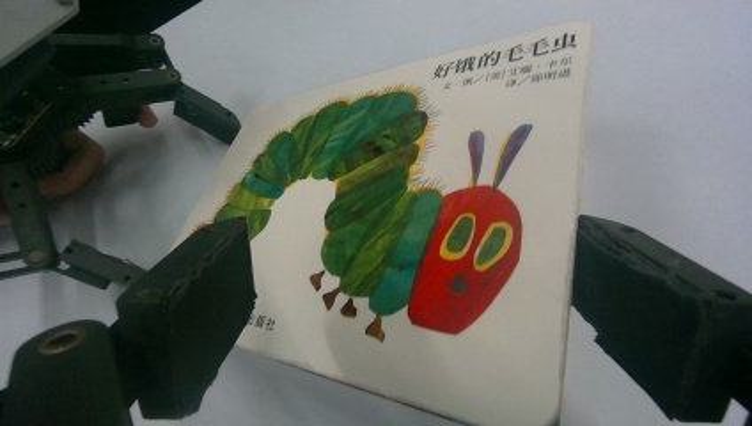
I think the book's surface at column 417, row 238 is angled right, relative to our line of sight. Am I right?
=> No
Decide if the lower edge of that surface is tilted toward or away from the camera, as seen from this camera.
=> Toward
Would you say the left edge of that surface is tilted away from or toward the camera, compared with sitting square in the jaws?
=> Away
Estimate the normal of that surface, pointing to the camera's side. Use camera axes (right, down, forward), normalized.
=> [-0.51, -0.47, -0.72]
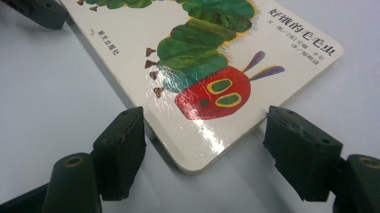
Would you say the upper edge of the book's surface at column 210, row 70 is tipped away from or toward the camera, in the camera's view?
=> Away
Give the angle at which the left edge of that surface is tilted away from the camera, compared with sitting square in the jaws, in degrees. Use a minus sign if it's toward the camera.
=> 2
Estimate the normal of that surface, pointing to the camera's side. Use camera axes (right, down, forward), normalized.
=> [-0.01, -0.48, -0.88]
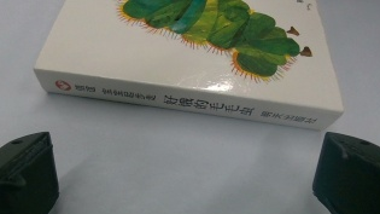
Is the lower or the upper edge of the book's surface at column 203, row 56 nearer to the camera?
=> Lower
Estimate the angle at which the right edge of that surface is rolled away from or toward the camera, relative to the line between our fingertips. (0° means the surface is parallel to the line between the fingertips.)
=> 5° away
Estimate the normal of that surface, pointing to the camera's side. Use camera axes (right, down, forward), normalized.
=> [0.15, -0.54, -0.83]
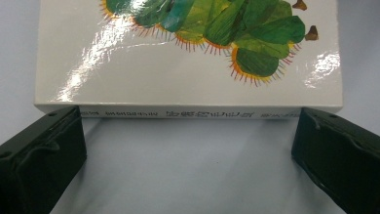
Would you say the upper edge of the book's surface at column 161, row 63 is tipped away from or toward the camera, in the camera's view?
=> Away
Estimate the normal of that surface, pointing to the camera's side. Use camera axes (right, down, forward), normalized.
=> [0.08, -0.19, -0.98]
